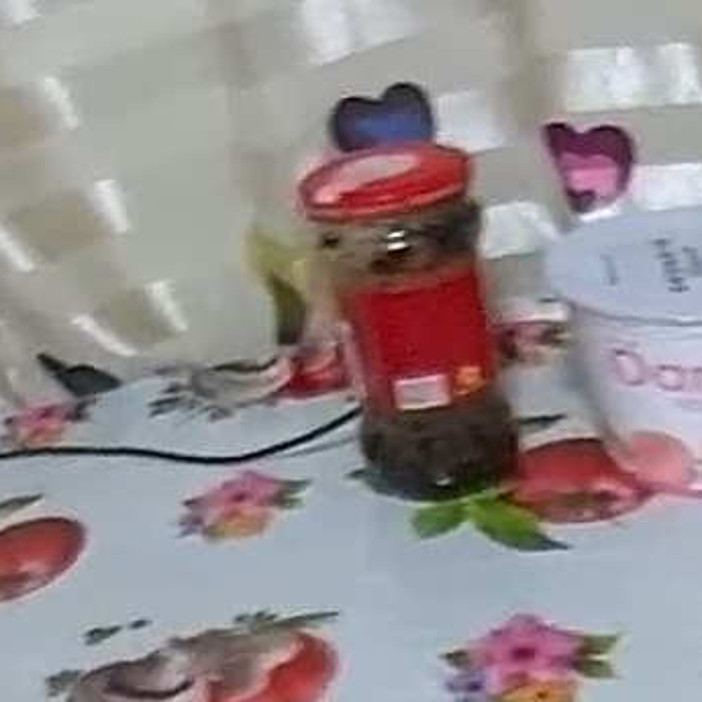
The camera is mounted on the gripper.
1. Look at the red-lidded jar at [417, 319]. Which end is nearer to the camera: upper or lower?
upper
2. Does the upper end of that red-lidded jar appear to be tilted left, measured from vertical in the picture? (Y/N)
Y
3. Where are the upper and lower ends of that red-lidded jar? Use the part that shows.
[375, 147] and [455, 494]
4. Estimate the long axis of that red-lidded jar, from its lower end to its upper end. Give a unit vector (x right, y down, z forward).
x=-0.23, y=-0.88, z=-0.41
